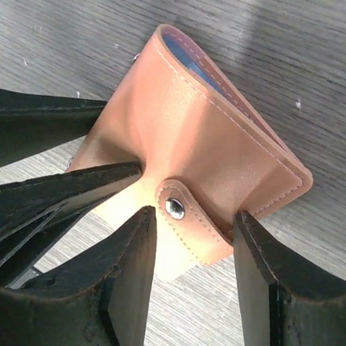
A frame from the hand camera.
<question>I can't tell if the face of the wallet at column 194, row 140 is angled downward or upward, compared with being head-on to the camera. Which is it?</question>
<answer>down</answer>
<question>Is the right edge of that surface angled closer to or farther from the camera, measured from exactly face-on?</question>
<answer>closer</answer>
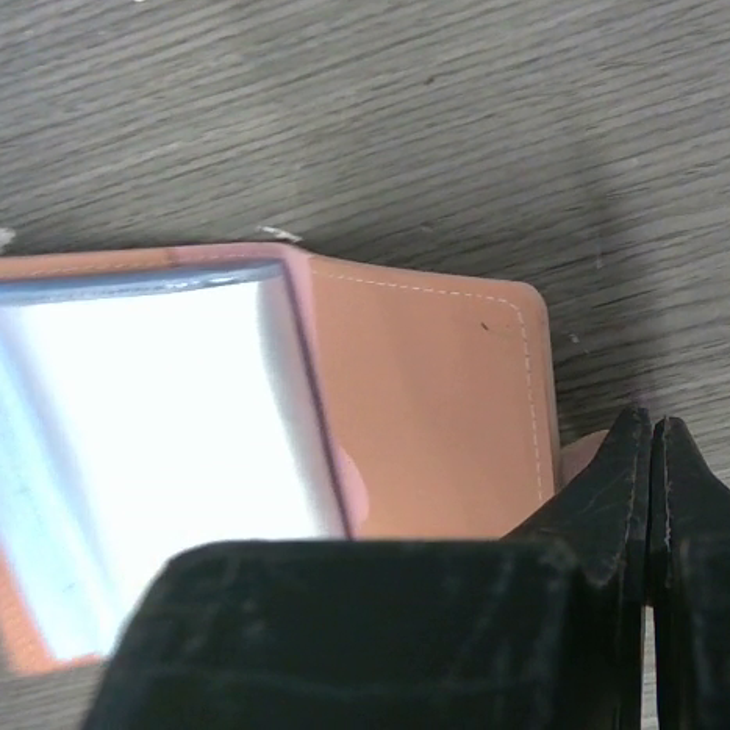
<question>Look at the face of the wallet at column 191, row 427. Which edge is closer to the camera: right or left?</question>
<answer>right</answer>
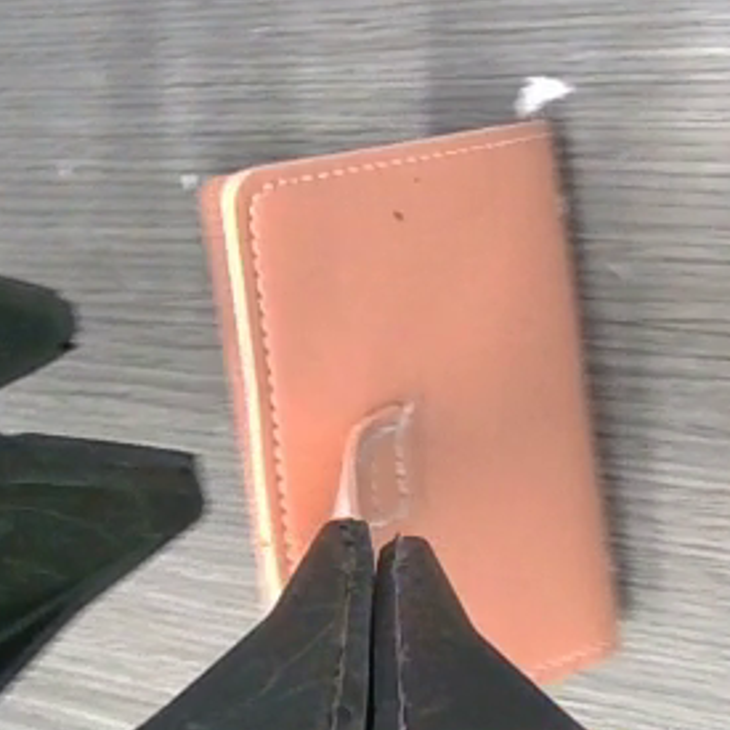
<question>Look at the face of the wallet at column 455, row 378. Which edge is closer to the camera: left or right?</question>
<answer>left</answer>
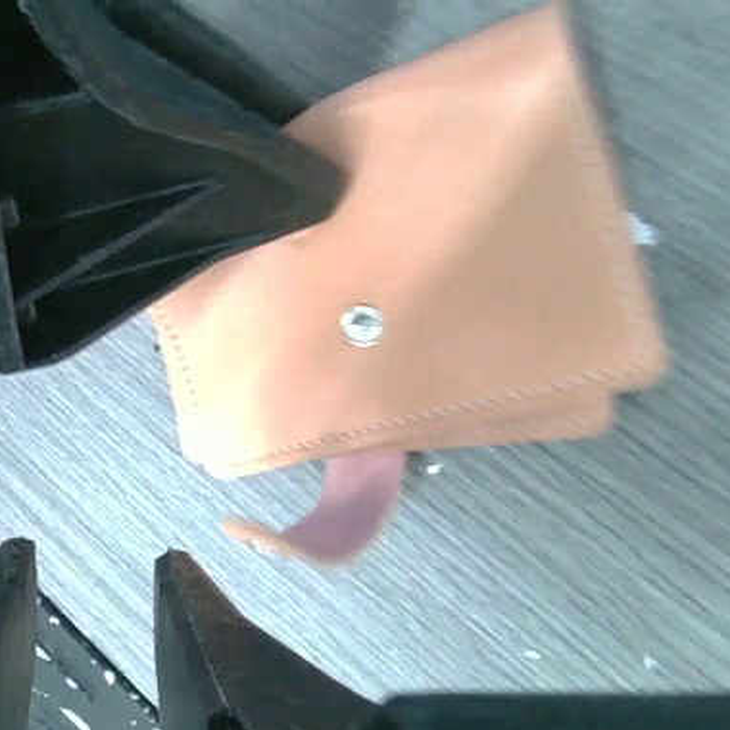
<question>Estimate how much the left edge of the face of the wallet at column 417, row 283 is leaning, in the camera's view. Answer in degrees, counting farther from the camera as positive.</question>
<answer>16</answer>
